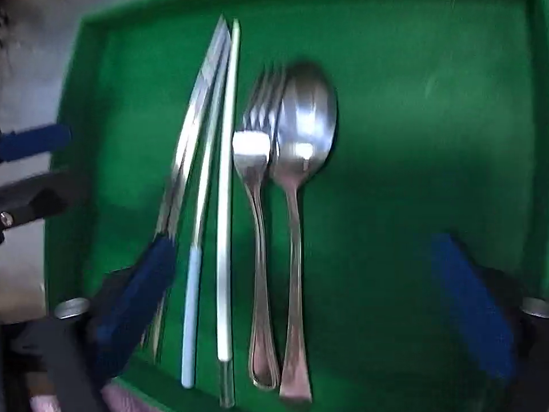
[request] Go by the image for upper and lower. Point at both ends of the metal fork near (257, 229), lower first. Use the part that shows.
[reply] (267, 389) and (254, 67)
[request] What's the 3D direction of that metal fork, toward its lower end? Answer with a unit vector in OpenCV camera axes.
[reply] x=0.03, y=0.99, z=0.10
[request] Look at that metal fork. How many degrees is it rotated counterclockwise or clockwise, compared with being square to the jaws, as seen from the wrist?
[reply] 2° CCW.
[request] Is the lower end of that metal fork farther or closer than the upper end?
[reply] Farther.
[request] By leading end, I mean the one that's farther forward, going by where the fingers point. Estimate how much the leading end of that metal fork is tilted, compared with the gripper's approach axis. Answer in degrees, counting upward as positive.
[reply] 71
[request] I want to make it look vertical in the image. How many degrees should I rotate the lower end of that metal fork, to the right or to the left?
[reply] Turn it 2° left.
